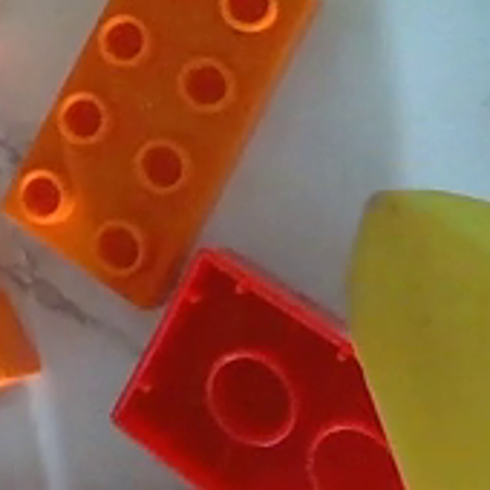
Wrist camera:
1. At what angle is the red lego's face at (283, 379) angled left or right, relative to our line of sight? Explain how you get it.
Normal (right, down, forward): x=-0.27, y=-0.03, z=-0.96
Result: 14° left
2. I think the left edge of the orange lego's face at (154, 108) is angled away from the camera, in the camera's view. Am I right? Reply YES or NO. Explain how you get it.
Normal (right, down, forward): x=-0.20, y=0.02, z=-0.98
Result: YES
